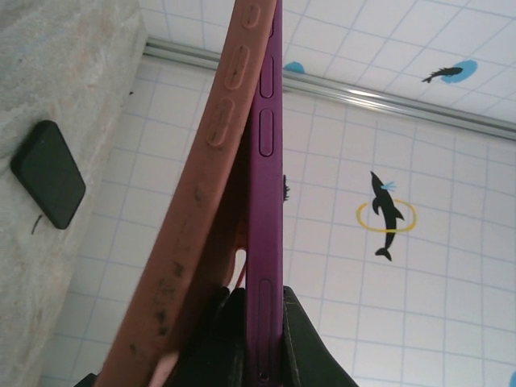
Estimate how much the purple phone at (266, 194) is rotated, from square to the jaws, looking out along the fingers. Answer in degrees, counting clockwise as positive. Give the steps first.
Ends: upper (273, 0); lower (259, 386)
Axis, lower to upper (right, down, forward): (0.04, -0.97, 0.23)
Fingers: (0.00, -0.46, 0.89)
Result: 4
